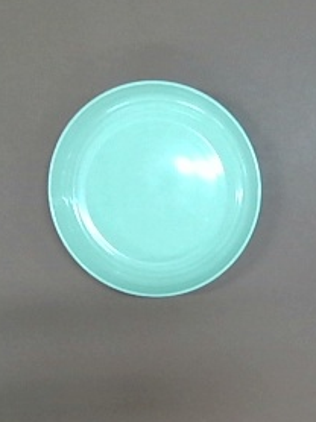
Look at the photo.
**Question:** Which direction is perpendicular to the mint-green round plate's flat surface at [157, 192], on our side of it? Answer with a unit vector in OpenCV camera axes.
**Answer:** [-0.10, 0.01, -0.99]

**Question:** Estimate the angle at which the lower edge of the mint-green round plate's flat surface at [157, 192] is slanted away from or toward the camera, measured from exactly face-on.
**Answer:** toward by 1 degree

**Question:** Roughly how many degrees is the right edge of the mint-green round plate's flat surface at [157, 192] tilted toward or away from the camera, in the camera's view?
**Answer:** toward by 6 degrees

